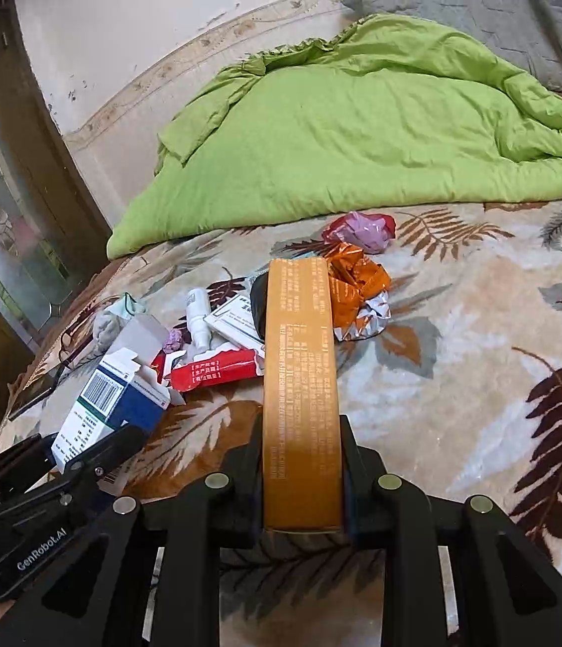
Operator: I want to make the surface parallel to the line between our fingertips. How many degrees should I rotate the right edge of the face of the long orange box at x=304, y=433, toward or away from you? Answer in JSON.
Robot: {"turn": "toward", "degrees": 3}
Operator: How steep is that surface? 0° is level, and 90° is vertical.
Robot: 35°
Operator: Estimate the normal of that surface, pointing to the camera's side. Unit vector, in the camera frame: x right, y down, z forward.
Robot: [0.00, -0.36, -0.93]
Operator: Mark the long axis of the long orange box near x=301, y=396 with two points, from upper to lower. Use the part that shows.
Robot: x=292, y=258 and x=311, y=533
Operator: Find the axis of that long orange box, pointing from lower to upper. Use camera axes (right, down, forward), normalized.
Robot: [-0.05, -0.92, 0.38]
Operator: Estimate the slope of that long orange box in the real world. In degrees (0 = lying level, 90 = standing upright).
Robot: 28°
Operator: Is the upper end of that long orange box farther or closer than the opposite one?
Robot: farther
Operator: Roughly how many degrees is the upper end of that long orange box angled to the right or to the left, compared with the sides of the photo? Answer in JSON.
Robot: {"direction": "left", "degrees": 4}
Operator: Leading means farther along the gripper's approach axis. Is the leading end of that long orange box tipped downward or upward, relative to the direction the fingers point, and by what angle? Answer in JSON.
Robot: {"direction": "up", "degrees": 57}
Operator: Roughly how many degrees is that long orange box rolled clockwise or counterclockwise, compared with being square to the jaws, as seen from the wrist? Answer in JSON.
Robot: {"direction": "CCW", "degrees": 5}
